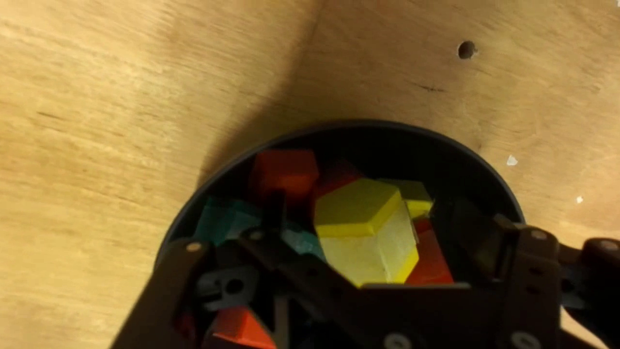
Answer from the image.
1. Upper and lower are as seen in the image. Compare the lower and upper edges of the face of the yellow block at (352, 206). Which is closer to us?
lower
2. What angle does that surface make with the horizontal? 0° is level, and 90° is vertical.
84°
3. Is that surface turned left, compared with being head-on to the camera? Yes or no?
yes
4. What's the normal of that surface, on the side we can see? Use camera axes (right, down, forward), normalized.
(-0.21, -0.85, -0.48)
